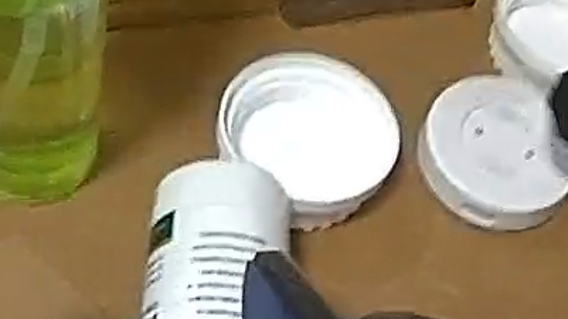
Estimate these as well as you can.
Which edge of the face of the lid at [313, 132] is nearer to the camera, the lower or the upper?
Lower.
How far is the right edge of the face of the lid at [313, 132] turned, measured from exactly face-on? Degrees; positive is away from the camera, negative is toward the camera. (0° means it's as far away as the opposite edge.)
14
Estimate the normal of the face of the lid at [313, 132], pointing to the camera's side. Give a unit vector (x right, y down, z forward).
(0.18, -0.52, -0.84)
